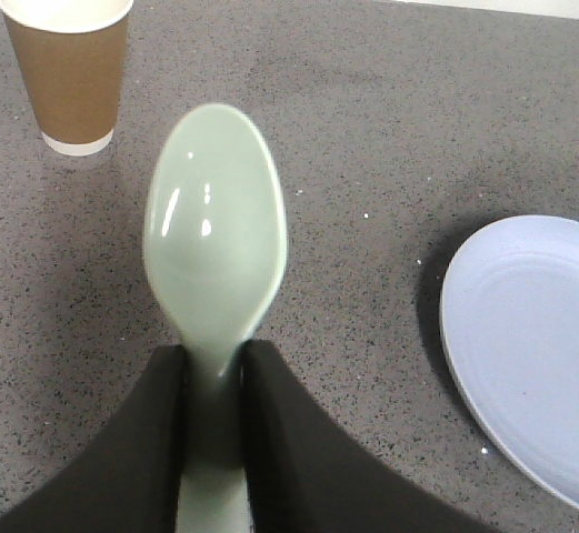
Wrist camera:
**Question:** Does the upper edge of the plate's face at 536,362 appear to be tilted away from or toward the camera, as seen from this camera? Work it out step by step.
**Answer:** Normal (right, down, forward): [0.30, -0.46, -0.84]
Result: Away

